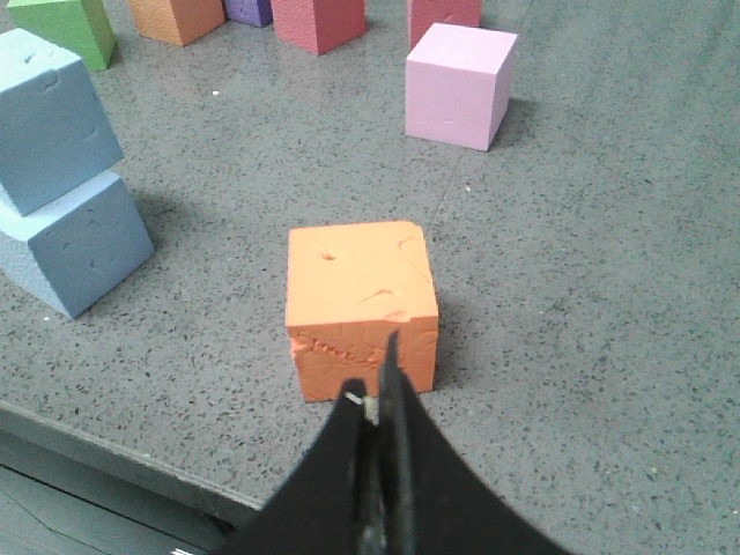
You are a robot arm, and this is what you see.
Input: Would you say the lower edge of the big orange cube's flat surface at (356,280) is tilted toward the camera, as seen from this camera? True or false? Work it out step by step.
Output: Normal (right, down, forward): (-0.02, -0.68, -0.73)
Result: true
